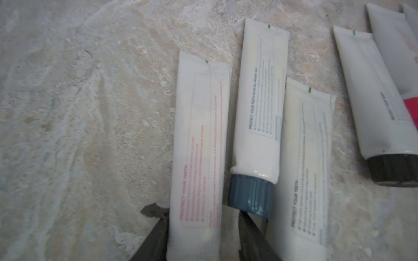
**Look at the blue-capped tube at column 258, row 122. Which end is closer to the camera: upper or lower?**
the lower end

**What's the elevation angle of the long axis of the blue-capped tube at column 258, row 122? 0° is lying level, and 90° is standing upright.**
4°

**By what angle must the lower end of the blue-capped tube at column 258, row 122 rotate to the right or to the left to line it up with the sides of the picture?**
turn it to the right by 6°

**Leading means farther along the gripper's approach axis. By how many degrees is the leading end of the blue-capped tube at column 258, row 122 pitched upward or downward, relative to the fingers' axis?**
upward by 42°

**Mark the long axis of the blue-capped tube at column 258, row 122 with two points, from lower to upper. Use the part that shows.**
column 247, row 218 and column 270, row 15

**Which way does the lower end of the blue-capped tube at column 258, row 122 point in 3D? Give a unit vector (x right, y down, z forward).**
x=-0.23, y=0.91, z=-0.36

